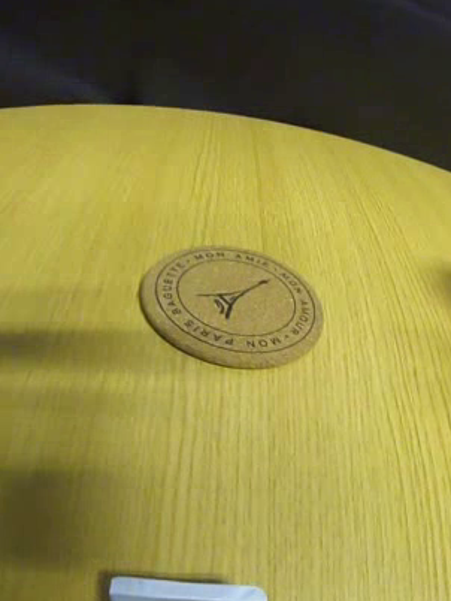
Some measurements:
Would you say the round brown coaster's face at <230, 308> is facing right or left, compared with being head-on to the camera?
Right
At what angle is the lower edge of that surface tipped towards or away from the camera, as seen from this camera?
47° towards the camera
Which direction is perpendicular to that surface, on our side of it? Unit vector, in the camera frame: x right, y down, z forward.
(0.19, -0.73, -0.65)
